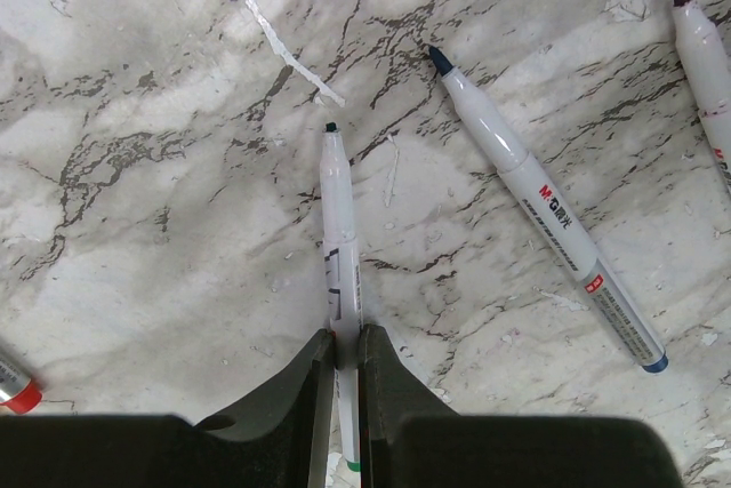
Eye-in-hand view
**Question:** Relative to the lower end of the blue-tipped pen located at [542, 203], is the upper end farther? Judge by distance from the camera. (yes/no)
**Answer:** no

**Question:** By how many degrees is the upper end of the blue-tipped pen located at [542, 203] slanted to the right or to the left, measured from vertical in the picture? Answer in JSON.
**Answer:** {"direction": "left", "degrees": 36}

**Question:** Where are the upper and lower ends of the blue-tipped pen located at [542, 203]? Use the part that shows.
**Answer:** [429, 46] and [661, 371]

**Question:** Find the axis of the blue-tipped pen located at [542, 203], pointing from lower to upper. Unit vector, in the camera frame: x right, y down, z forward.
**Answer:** (-0.66, -0.67, -0.33)

